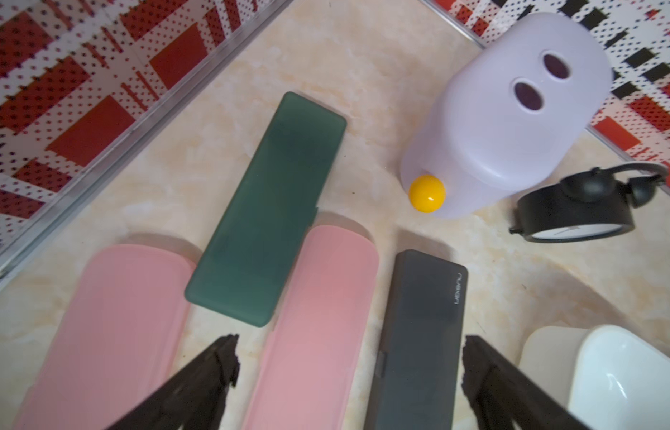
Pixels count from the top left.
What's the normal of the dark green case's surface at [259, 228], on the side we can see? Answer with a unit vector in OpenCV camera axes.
x=0.25, y=-0.18, z=-0.95

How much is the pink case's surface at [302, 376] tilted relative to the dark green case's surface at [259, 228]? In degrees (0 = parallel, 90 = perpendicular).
6 degrees

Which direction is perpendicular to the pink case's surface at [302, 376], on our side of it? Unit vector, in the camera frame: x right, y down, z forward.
x=0.16, y=-0.23, z=-0.96

